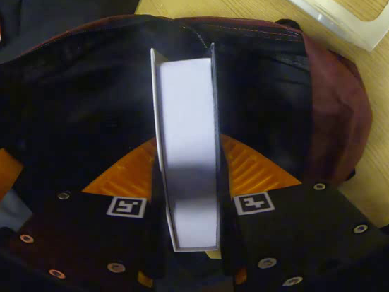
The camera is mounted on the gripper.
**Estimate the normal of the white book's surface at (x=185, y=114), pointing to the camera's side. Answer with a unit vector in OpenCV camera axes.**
[-0.07, 0.32, -0.94]

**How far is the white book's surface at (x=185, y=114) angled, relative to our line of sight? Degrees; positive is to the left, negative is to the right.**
6

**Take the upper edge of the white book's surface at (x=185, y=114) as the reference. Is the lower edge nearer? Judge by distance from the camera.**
Nope.

